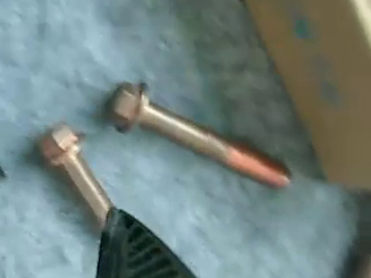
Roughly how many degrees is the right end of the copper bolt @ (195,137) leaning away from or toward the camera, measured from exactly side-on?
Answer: 28° away.
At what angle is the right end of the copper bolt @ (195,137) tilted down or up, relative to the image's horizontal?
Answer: 25° down.
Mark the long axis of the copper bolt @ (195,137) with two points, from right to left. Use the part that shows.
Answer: (289,182) and (112,97)
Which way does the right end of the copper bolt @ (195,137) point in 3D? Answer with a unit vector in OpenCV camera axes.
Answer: [0.81, 0.40, 0.44]
